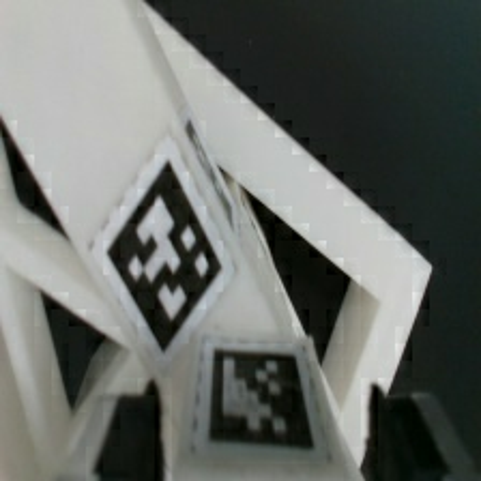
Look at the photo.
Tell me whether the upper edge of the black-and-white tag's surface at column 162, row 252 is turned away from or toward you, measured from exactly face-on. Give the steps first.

Normal (right, down, forward): [0.09, 0.29, -0.95]
Result: toward me

